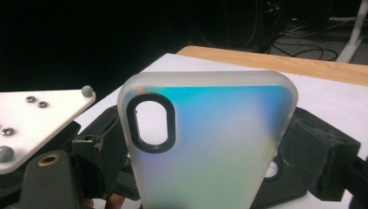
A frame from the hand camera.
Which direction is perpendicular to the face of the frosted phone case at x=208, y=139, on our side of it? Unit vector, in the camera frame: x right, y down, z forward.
[0.05, 0.51, -0.86]
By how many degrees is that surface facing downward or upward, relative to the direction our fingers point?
13 degrees down
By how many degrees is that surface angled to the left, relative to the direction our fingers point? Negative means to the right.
-3
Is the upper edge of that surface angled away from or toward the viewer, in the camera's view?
Toward
